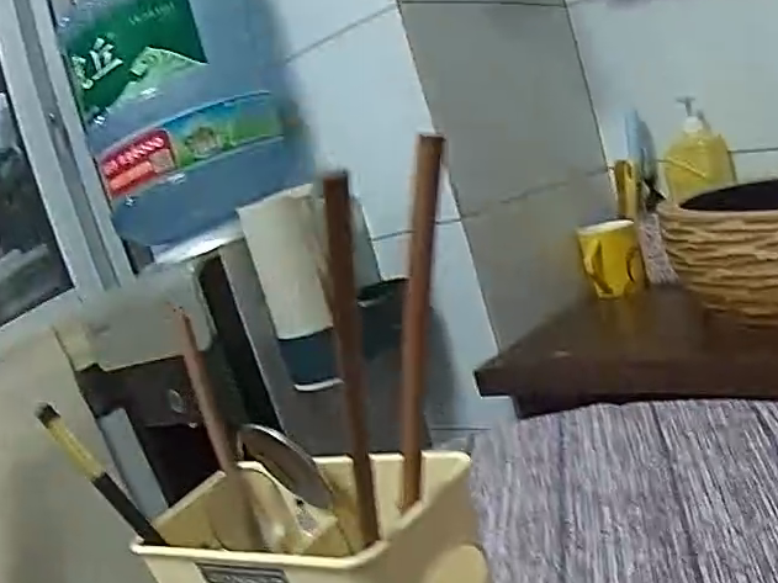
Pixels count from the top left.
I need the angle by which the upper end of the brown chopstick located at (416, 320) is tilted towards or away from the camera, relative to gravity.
1° towards
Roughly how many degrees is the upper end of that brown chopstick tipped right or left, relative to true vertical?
20° right
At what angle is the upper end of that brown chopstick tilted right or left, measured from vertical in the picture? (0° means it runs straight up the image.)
3° right
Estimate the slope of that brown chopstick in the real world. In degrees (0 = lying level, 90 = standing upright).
70°
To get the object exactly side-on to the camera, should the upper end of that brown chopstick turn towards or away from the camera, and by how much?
Turn it 12° away from the camera
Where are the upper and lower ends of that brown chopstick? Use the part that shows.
(430, 133) and (409, 509)
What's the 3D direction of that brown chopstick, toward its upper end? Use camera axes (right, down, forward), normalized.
(0.03, -0.99, -0.16)
